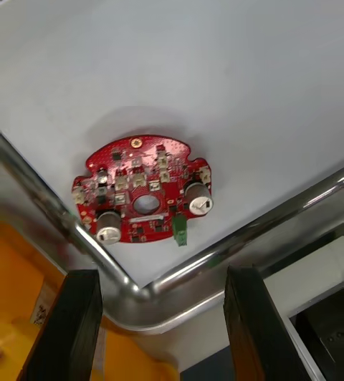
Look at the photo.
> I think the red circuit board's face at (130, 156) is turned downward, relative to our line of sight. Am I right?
yes
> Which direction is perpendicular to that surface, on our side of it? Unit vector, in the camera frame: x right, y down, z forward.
[0.17, 0.62, -0.77]
